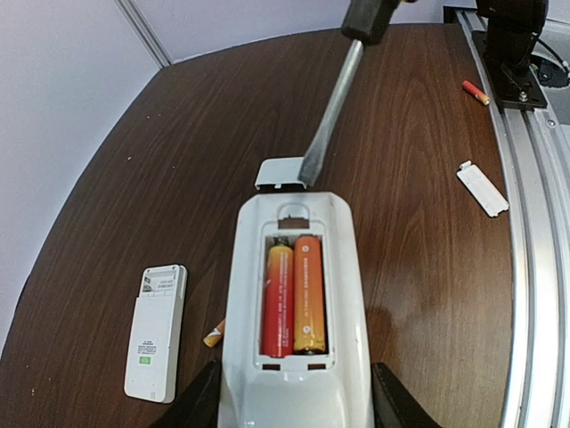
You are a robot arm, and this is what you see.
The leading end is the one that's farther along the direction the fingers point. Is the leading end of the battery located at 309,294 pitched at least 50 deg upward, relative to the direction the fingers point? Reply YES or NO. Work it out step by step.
Ends: upper 307,235; lower 311,353
Axis, lower to upper (right, down, forward): x=0.02, y=-0.76, z=0.65
Fingers: x=0.04, y=-0.38, z=0.92
Result: NO
